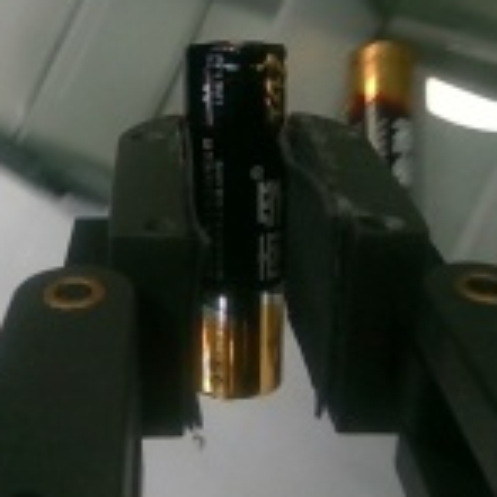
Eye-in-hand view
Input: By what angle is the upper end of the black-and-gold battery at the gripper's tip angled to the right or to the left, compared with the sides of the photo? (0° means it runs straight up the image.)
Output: to the left by 1°
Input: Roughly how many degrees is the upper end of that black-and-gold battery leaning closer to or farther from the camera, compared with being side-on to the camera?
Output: closer to the camera by 12°
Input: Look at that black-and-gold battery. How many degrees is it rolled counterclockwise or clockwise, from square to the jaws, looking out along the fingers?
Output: counterclockwise by 2°
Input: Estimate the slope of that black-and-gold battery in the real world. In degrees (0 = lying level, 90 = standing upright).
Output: 21°
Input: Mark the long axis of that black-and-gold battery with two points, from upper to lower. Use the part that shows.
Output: (239,41) and (246,398)
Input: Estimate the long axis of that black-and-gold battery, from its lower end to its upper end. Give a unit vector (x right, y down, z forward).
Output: [-0.01, -0.97, -0.24]
